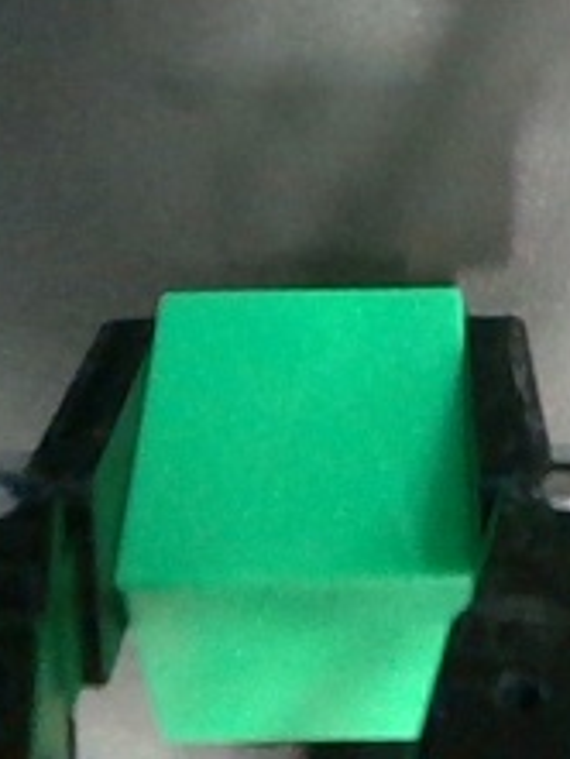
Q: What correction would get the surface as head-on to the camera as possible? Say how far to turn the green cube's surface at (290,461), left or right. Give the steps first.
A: Normal (right, down, forward): (-0.08, -0.60, -0.79)
Result: turn it right by 5°
